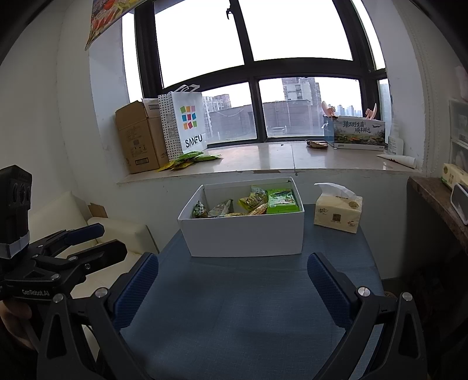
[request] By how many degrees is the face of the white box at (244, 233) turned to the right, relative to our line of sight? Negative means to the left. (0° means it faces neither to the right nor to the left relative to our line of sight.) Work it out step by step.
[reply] Normal (right, down, forward): x=-0.14, y=0.41, z=-0.90
Result: -6
